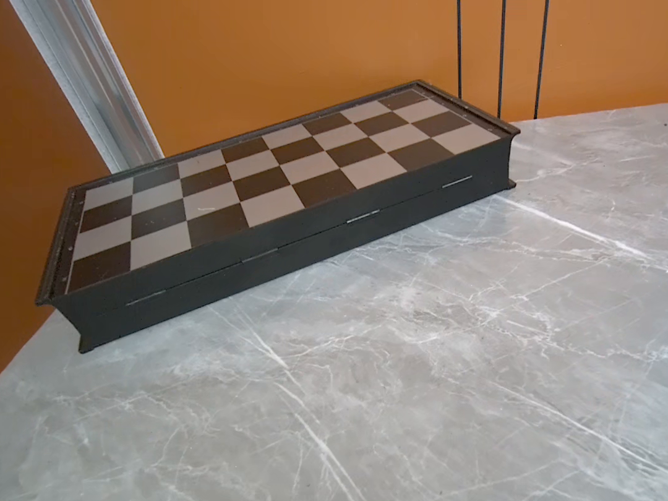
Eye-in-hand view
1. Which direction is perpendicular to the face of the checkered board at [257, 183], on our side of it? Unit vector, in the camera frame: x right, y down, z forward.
x=-0.22, y=-0.83, z=-0.51
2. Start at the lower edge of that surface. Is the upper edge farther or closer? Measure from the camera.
farther
